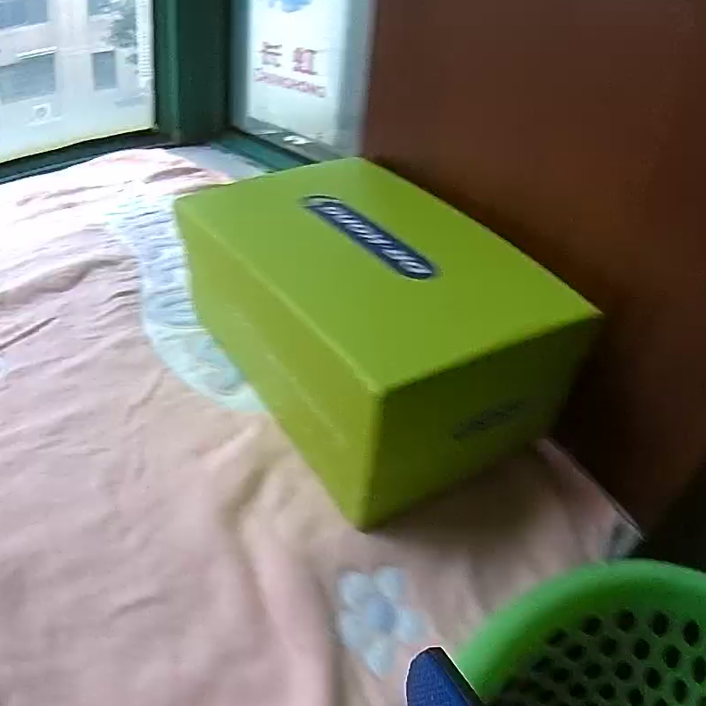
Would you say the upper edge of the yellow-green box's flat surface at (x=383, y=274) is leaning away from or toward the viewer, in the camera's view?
Away

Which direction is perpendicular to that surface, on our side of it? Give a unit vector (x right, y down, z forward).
x=0.06, y=-0.77, z=-0.63

